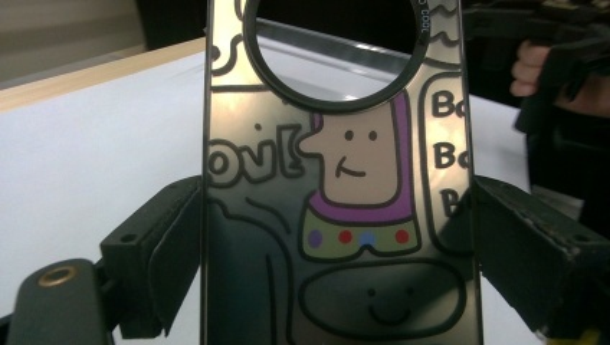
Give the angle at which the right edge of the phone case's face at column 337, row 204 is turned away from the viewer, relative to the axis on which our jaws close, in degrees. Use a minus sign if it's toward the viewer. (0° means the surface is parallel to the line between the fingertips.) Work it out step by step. Normal (right, down, forward): [0.01, -0.08, -1.00]
Line between the fingertips: [1.00, 0.00, 0.00]
Result: 1
